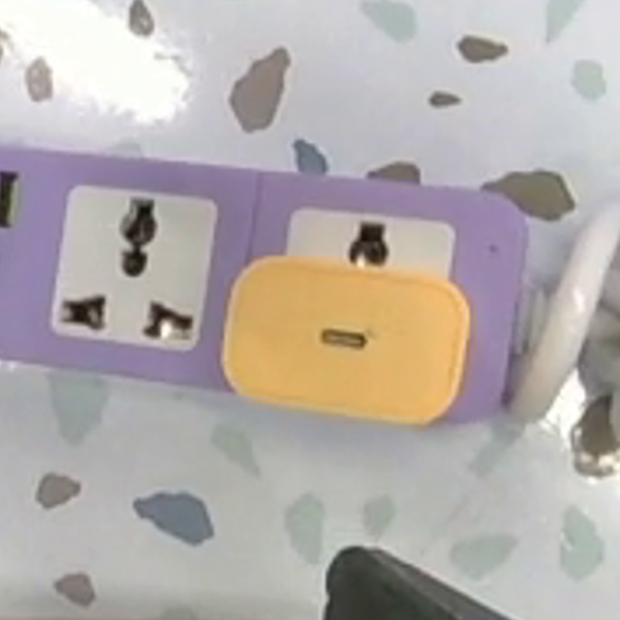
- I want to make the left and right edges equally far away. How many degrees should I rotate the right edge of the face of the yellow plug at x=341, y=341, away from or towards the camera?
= turn it away from the camera by 3 degrees
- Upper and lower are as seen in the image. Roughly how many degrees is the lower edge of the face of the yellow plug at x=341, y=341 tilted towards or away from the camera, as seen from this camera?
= towards by 6 degrees
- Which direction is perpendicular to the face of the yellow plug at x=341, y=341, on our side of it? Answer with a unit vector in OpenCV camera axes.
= x=-0.07, y=-0.12, z=-0.99
